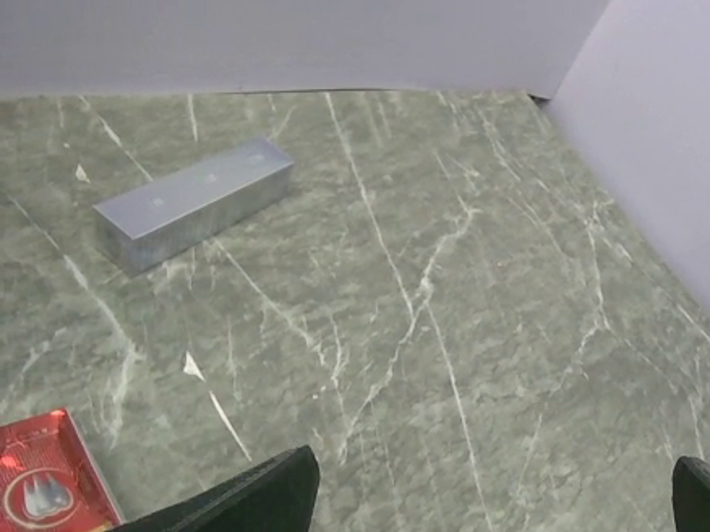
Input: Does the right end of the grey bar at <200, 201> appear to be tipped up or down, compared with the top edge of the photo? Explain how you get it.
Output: Ends: right <290, 157>; left <104, 249>
Result: Up.
